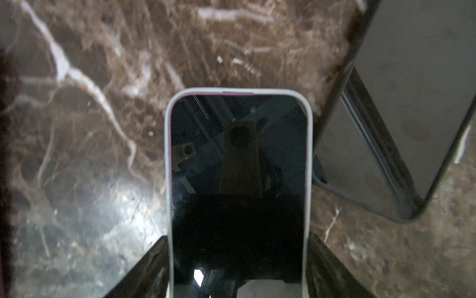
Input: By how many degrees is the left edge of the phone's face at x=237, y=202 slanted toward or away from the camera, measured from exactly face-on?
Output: away from the camera by 1°
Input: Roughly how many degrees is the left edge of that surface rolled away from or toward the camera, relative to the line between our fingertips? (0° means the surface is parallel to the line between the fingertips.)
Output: away from the camera by 1°
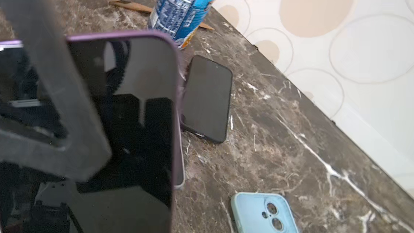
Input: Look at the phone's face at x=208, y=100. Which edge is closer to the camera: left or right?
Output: the left edge
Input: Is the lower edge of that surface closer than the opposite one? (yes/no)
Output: yes
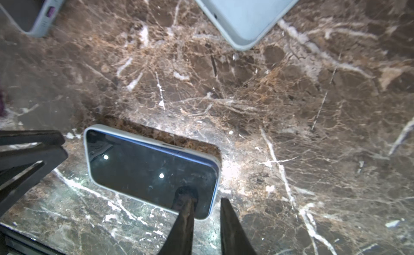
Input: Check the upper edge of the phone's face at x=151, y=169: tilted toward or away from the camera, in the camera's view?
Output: toward the camera
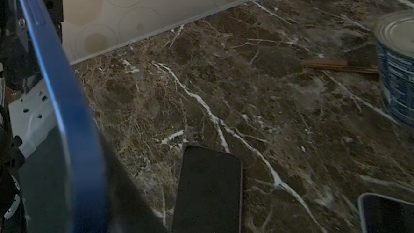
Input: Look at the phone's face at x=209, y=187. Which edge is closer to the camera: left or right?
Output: the right edge
